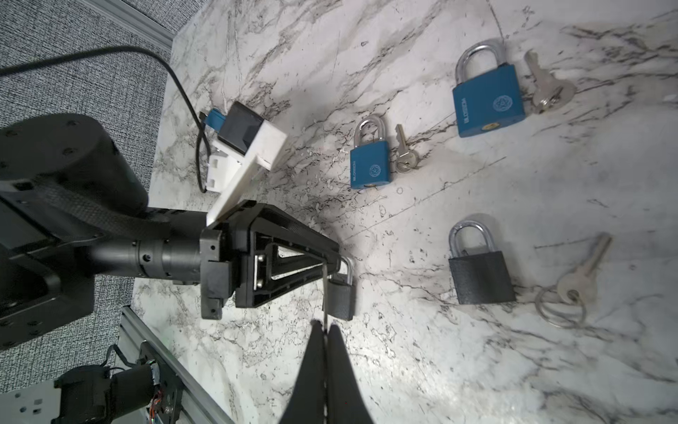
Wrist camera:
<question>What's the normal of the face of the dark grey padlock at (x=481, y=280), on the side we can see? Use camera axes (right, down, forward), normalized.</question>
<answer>x=-0.61, y=-0.16, z=-0.78</answer>
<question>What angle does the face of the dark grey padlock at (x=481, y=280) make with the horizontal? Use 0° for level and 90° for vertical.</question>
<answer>3 degrees</answer>
